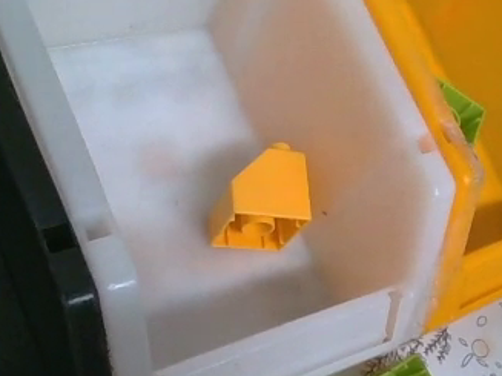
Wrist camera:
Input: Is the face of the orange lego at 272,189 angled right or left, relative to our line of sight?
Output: Right
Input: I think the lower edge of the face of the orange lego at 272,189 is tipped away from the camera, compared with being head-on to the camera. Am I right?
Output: No
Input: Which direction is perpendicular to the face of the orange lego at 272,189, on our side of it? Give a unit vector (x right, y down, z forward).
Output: [0.33, -0.47, -0.82]
